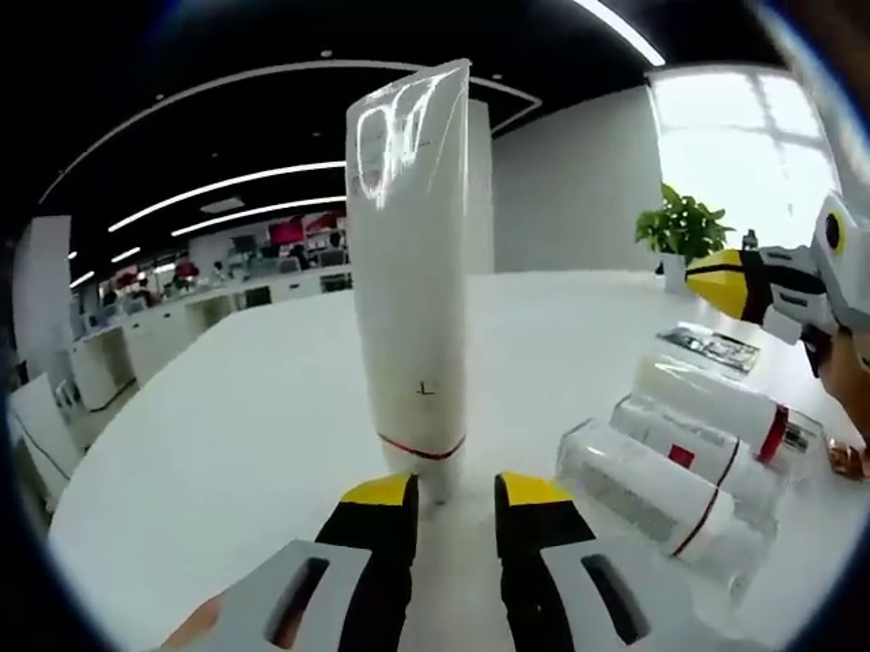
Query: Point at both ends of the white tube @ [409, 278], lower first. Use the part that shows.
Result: [429, 501] and [405, 60]
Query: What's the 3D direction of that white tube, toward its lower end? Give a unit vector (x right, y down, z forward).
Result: x=0.05, y=0.97, z=0.26
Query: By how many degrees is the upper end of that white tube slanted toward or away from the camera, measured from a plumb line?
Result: away from the camera by 1 degree
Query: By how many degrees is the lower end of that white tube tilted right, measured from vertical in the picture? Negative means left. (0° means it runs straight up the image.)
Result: 3
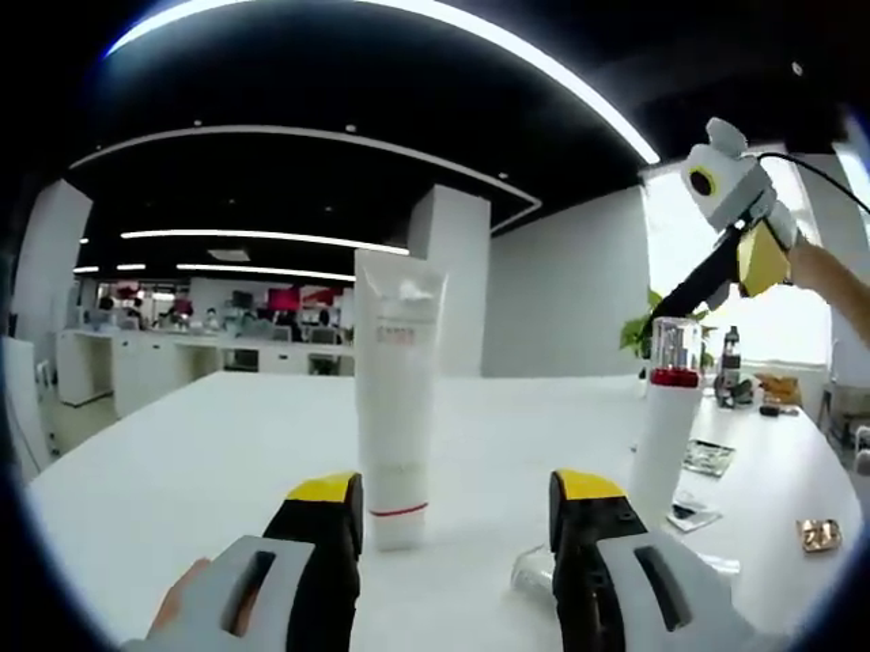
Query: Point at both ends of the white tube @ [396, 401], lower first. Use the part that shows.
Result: [398, 549] and [403, 251]
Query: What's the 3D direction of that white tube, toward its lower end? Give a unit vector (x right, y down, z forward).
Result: x=-0.04, y=1.00, z=-0.07
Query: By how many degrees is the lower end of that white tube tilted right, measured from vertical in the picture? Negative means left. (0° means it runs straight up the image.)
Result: -1
